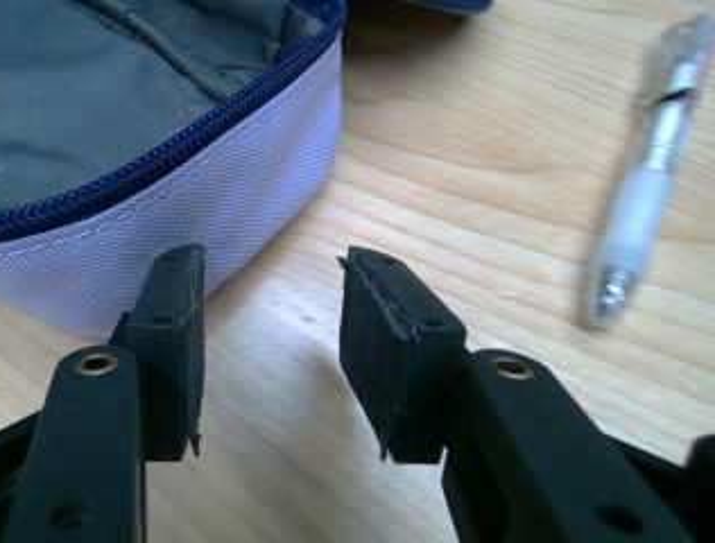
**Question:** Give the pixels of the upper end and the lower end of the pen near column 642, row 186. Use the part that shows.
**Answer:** column 692, row 17 and column 603, row 330

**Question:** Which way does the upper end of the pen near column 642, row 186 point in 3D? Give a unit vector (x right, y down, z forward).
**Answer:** x=0.42, y=-0.71, z=0.56

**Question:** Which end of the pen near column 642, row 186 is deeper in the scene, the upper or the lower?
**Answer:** Upper.

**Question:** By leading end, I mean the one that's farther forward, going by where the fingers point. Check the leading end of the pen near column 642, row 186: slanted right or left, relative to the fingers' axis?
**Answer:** Right.

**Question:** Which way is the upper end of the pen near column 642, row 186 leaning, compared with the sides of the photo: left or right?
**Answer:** Right.

